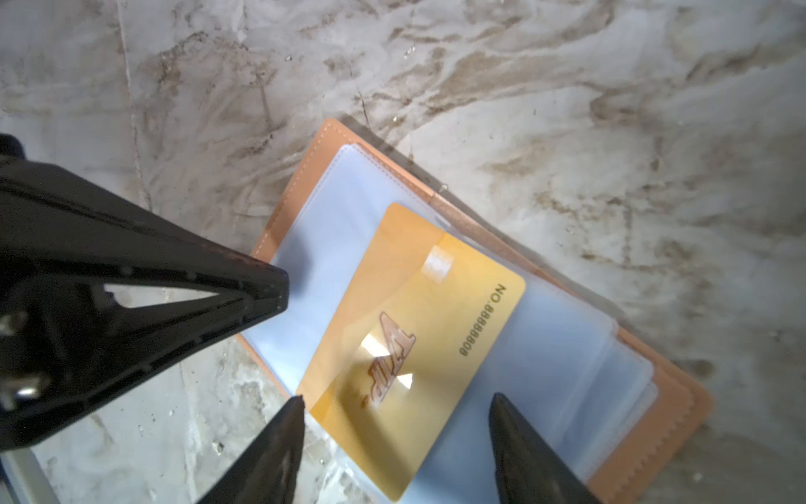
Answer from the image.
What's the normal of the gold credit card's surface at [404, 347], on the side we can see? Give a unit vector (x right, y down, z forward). [-0.36, -0.06, -0.93]
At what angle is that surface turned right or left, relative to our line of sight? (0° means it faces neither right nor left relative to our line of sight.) 22° left
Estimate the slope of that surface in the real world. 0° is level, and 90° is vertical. 5°
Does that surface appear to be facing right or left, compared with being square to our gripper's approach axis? left
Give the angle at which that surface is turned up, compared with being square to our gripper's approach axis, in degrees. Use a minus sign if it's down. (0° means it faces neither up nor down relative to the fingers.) 31
